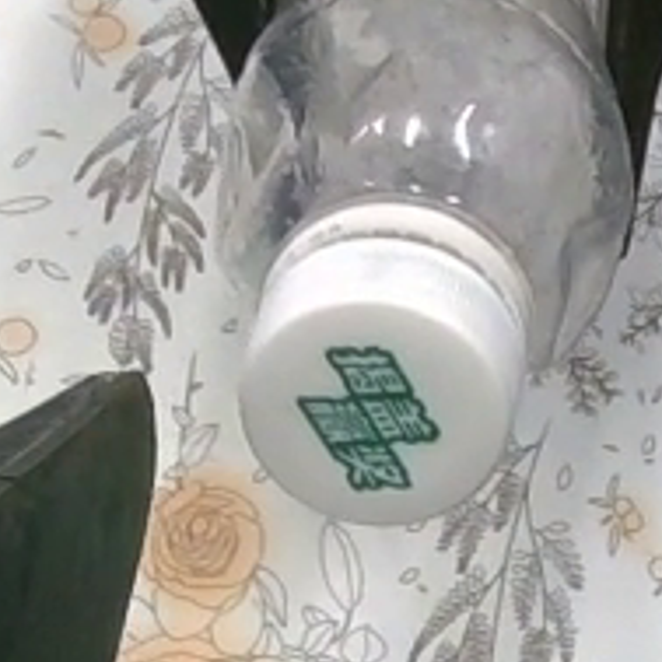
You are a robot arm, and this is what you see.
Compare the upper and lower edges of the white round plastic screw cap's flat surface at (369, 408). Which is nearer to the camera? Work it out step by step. Normal (right, down, forward): [-0.12, 0.51, -0.85]
Result: upper
